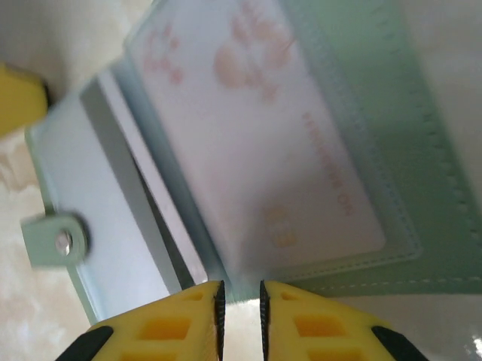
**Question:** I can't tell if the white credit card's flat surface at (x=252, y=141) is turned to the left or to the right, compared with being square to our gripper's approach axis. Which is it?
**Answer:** left

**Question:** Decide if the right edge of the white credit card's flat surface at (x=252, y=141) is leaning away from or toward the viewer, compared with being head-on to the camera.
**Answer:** toward

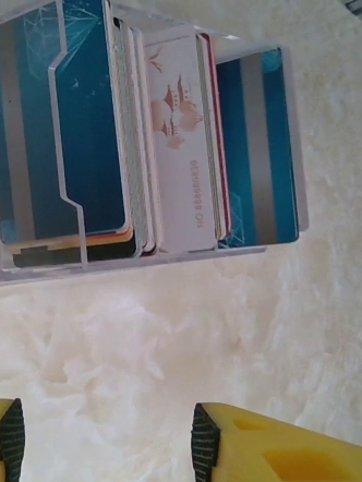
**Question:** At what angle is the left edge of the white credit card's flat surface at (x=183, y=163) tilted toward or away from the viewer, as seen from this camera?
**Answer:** 25 degrees toward

